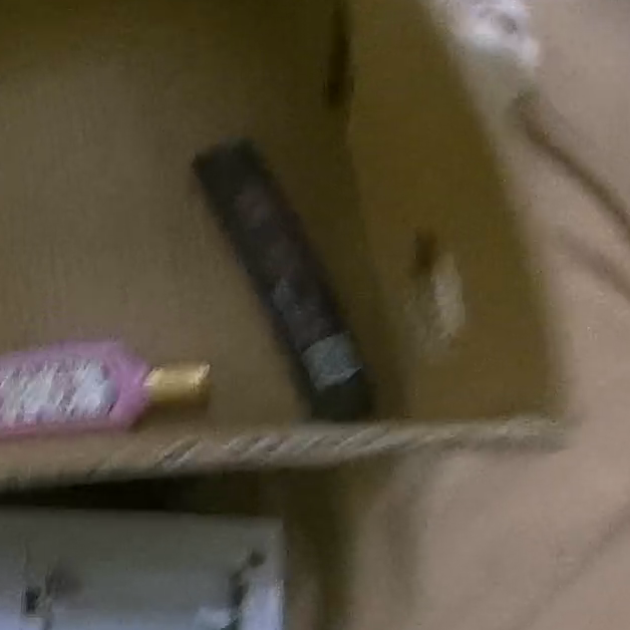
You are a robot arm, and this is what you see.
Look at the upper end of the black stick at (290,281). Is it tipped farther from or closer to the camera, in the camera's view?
farther
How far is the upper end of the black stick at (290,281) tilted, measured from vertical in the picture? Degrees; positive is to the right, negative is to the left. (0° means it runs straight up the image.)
-25
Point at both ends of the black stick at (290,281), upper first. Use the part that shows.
(215,144) and (349,425)
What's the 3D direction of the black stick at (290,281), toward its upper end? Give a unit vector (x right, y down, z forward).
[-0.37, -0.90, 0.22]
